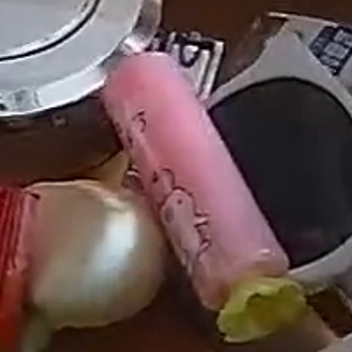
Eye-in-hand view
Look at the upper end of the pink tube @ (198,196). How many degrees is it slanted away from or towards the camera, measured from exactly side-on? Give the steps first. Ends: upper (130,56); lower (267,335)
Axis, lower to upper (right, down, forward): (-0.35, -0.73, 0.58)
Result: 35 degrees away
